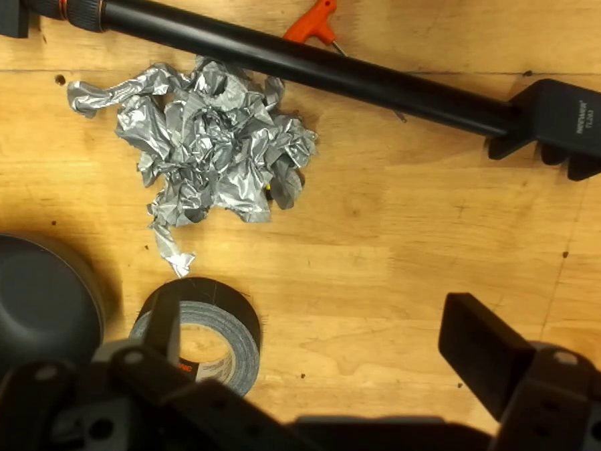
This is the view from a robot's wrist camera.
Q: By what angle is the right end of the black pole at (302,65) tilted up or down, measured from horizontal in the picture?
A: 16 deg down
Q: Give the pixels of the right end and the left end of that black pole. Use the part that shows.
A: (515,124) and (99,8)
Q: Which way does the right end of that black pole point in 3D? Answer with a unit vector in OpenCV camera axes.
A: [0.95, 0.26, 0.16]
